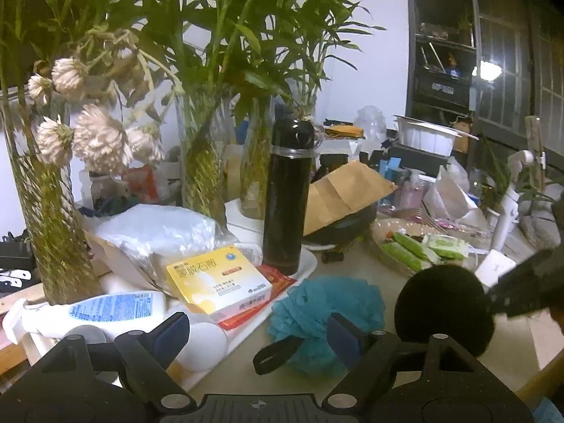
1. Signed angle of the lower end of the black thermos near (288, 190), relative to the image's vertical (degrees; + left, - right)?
7
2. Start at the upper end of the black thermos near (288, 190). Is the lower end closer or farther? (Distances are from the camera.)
Farther
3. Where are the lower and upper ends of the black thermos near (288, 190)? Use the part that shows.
(277, 274) and (297, 106)
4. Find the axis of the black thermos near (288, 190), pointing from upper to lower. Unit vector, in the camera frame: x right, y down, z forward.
(-0.12, 0.94, 0.31)
